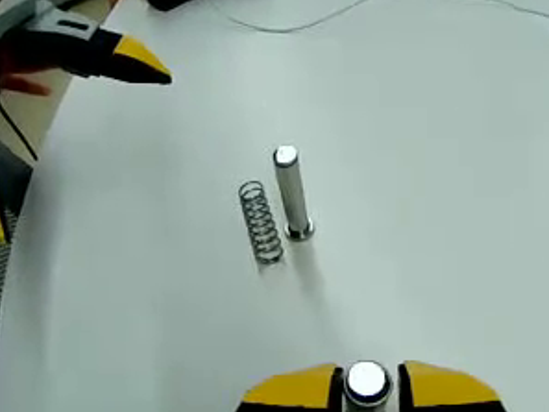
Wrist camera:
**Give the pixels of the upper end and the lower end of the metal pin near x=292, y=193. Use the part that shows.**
x=283, y=146 and x=302, y=239

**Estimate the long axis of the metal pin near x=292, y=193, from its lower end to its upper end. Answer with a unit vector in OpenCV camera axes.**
x=-0.17, y=-0.64, z=-0.75

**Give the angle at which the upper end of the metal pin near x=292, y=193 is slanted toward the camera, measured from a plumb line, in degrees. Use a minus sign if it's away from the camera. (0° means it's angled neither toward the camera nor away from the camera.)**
0

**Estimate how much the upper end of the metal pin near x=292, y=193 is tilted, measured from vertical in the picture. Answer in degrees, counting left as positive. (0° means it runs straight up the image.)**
11

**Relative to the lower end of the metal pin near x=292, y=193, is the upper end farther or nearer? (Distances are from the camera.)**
nearer

